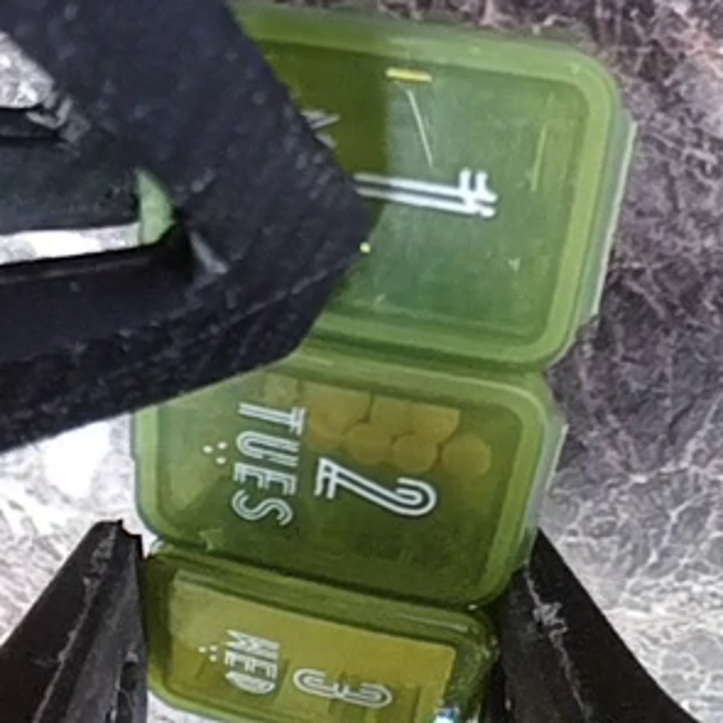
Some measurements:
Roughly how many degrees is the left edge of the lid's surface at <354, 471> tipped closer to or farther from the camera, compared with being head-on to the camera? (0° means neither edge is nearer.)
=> 13 deg farther
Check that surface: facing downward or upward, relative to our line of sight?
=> Down
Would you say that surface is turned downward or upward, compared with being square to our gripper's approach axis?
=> Up
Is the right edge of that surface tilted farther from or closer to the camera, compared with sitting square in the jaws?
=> Closer
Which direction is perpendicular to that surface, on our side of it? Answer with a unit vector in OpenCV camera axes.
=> x=-0.19, y=0.40, z=-0.90
